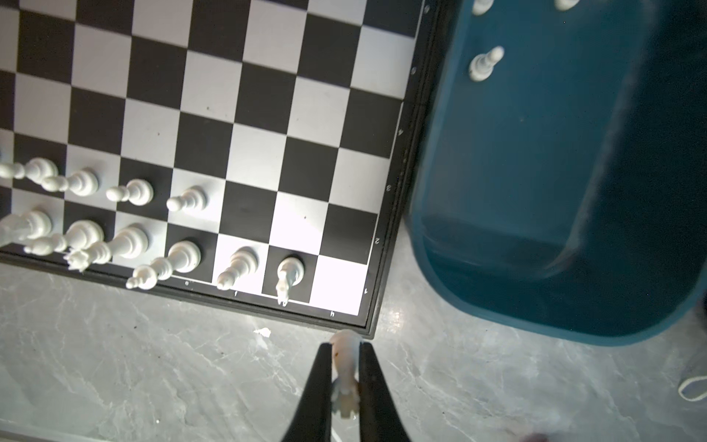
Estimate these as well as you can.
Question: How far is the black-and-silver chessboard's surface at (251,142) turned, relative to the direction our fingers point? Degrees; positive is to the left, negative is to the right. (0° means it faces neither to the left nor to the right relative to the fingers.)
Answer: 0

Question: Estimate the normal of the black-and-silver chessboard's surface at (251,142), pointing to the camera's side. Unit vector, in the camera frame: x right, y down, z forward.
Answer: (0.04, 0.15, -0.99)

